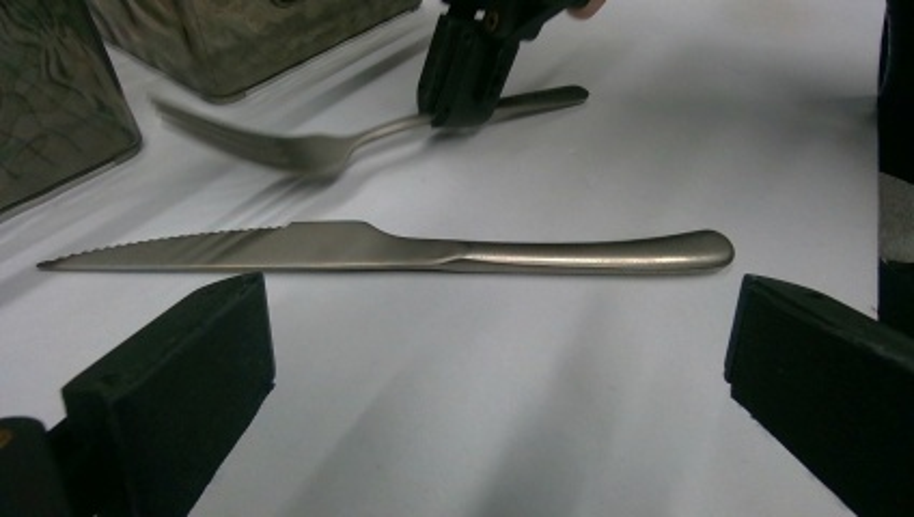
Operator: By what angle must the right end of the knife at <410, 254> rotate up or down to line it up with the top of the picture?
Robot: turn it 1° up
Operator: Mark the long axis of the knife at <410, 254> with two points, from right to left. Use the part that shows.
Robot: <731, 259> and <39, 248>
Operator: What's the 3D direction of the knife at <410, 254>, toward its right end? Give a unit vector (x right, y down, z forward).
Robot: (0.99, 0.01, 0.14)
